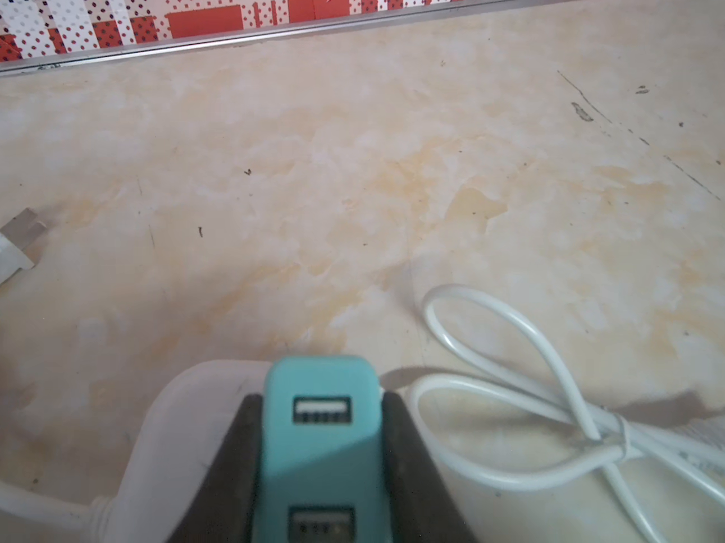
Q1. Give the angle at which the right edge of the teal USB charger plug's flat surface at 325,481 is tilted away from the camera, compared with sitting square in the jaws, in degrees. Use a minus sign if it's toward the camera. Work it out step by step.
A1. Normal (right, down, forward): x=0.10, y=-0.21, z=-0.97
Line between the fingertips: x=0.99, y=-0.01, z=0.12
Result: -1

